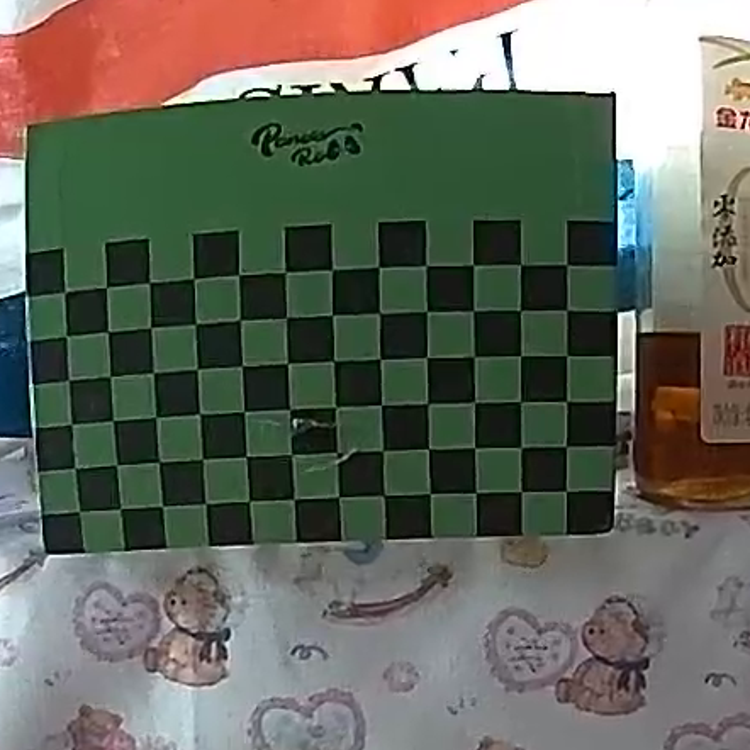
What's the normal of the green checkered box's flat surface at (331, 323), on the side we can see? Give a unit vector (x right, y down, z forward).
[-0.04, 0.07, -1.00]

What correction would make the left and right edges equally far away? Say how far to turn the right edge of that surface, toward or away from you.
Turn it away from me by 5°.

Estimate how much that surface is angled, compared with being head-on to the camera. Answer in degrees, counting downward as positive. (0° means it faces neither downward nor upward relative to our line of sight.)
1

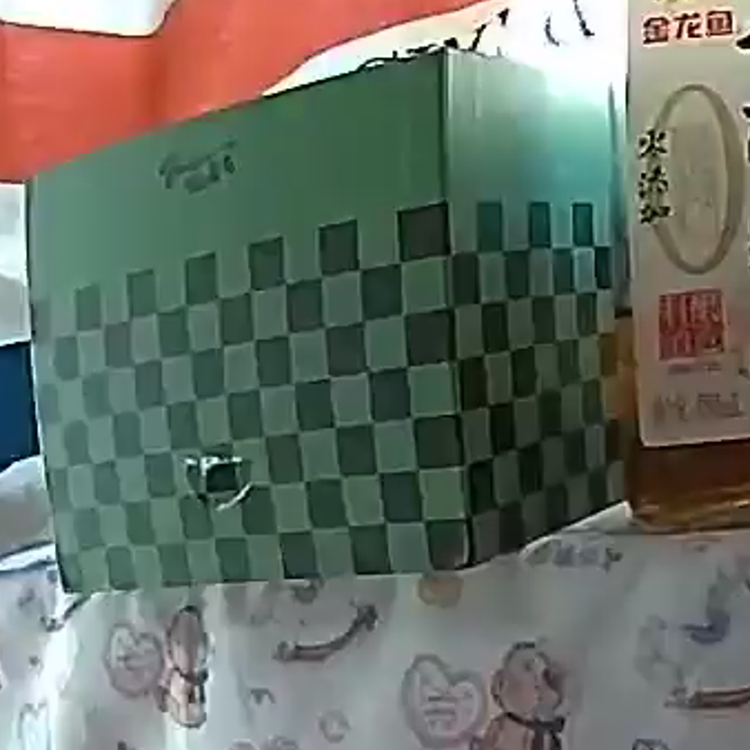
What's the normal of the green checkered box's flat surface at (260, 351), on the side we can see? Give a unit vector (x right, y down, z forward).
[-0.59, 0.11, -0.80]

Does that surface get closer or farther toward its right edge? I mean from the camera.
Closer.

